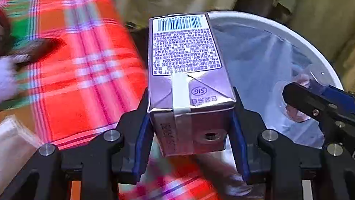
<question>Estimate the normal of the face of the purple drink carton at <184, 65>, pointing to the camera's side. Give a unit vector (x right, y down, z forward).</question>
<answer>(-0.08, -0.55, -0.83)</answer>
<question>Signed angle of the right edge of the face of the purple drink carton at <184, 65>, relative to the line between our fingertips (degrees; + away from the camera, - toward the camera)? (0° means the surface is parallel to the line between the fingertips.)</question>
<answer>-2</answer>
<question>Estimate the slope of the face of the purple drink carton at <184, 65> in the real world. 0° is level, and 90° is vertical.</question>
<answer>14°</answer>
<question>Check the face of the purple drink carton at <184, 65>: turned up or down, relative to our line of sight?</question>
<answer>up</answer>
